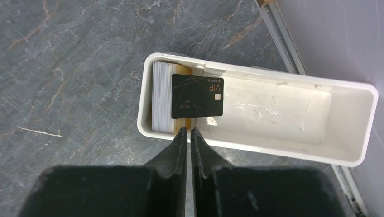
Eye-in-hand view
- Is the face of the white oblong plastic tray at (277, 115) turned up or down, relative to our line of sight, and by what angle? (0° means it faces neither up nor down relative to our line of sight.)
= Down by 7 degrees.
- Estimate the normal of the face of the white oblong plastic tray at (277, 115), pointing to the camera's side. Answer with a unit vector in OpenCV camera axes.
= (-0.03, 0.08, -1.00)
